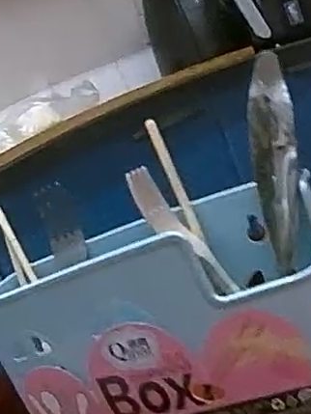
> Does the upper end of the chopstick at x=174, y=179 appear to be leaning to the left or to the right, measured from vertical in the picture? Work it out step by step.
Ends: upper x=148, y=119; lower x=201, y=240
Result: left
